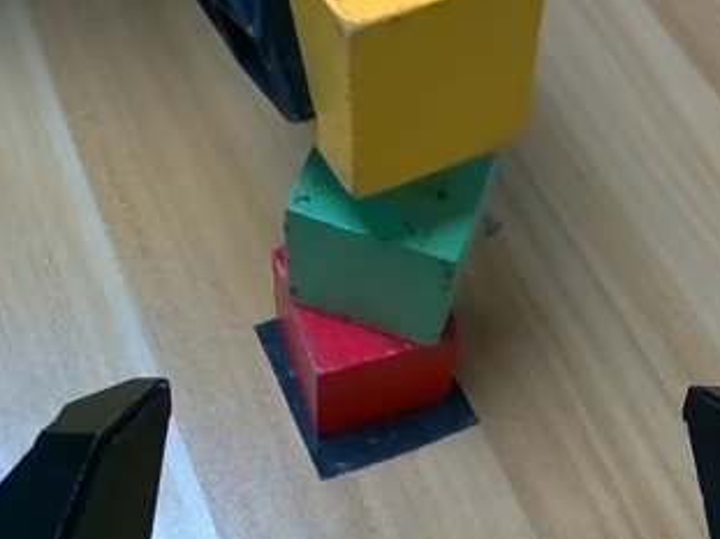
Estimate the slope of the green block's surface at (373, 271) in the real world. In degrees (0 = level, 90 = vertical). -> 90°
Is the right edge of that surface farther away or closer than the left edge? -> closer
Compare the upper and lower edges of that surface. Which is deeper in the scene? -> lower
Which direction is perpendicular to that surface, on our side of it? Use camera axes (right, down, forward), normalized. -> [-0.33, 0.78, -0.52]
